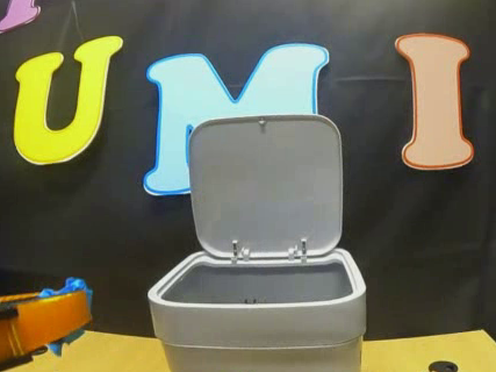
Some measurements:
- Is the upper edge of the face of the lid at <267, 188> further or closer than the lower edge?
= Closer
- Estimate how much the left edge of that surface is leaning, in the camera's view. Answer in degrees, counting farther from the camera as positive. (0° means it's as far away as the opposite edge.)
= 6
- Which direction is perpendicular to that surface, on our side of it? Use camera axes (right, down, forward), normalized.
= x=-0.15, y=0.18, z=-0.97
